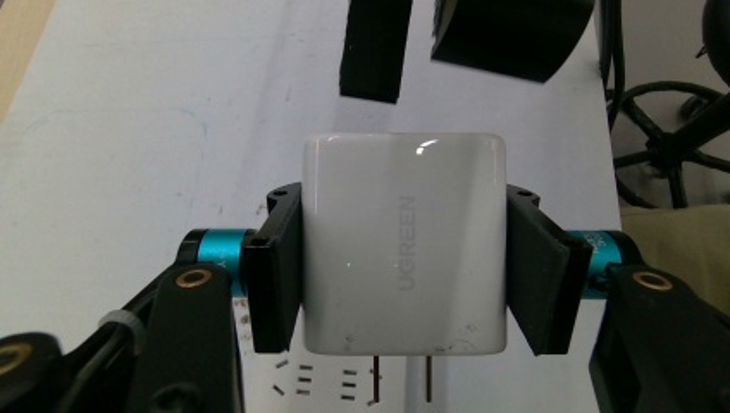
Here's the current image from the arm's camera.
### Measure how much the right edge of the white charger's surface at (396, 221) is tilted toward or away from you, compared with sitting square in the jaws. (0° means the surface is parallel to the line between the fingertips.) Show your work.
Normal (right, down, forward): x=-0.05, y=-0.06, z=-1.00
Line between the fingertips: x=1.00, y=0.00, z=0.00
Result: Toward by 3 deg.

